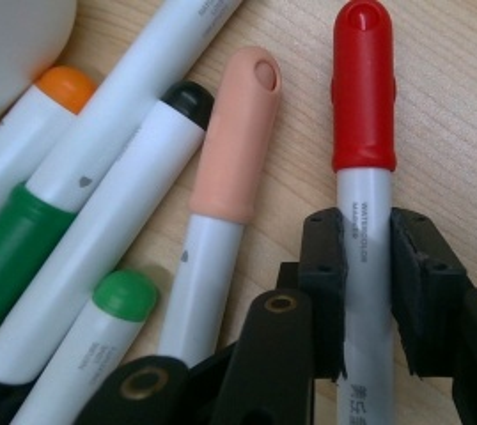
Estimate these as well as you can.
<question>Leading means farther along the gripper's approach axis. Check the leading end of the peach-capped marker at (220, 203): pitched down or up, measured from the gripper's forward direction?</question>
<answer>Up.</answer>
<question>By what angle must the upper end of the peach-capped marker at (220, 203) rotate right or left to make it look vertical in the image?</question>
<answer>Turn it left by 14 deg.</answer>
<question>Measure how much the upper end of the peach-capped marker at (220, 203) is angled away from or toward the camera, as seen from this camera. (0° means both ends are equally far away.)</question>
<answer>0 deg.</answer>
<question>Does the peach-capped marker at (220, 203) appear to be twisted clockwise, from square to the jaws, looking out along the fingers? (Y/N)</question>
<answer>Y</answer>
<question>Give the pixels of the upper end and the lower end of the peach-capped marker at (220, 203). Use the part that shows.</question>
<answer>(260, 48) and (180, 364)</answer>
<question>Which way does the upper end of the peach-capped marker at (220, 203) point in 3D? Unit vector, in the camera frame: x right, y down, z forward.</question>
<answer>[0.24, -0.97, -0.01]</answer>
